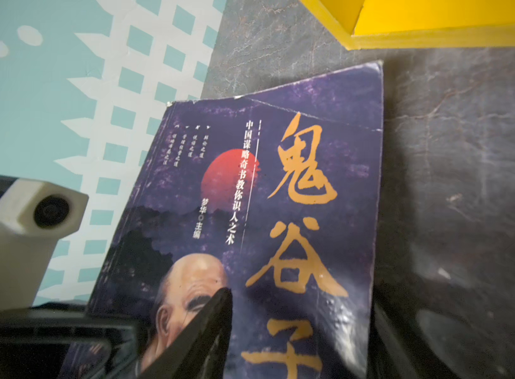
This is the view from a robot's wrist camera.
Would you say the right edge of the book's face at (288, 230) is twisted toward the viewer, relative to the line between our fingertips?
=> Yes.
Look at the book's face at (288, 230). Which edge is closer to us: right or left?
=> Right.
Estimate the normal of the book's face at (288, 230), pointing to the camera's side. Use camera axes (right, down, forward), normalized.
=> [-0.58, -0.25, -0.77]
